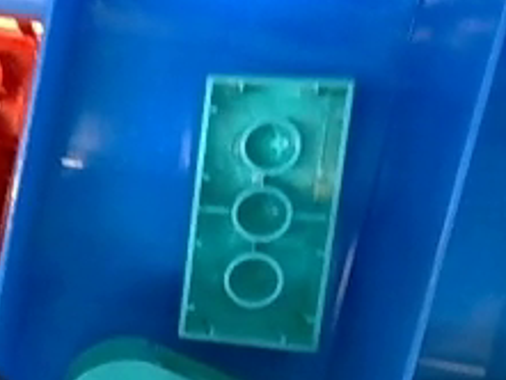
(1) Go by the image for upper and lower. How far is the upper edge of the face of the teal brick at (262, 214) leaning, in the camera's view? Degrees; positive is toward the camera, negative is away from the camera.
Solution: 2
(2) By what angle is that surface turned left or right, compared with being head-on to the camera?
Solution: right by 5 degrees
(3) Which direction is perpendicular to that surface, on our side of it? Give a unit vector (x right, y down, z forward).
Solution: x=0.07, y=0.01, z=-1.00
